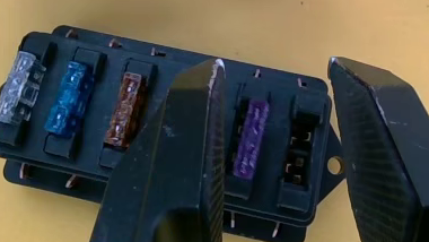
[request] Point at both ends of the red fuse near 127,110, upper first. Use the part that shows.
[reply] 136,73 and 118,147
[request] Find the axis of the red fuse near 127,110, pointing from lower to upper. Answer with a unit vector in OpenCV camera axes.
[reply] (0.18, -0.97, 0.17)
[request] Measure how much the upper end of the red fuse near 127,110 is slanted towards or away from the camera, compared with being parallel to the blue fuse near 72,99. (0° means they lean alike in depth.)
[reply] 0°
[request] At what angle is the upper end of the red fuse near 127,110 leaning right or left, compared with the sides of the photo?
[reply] right by 14°
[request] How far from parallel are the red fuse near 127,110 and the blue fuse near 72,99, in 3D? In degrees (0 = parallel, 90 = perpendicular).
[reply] 3°
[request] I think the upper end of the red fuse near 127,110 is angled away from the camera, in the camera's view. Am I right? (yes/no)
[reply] yes
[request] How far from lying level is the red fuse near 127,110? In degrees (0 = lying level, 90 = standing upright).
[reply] 4°
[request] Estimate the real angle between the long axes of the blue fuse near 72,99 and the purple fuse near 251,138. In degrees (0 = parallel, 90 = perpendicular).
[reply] 2°
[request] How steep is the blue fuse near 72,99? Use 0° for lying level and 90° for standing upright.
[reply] 5°
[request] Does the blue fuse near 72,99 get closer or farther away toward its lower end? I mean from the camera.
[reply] closer
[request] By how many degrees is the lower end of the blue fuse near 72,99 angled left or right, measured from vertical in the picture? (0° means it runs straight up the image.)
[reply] left by 20°
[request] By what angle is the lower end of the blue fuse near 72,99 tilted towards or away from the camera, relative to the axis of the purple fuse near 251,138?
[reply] away by 1°
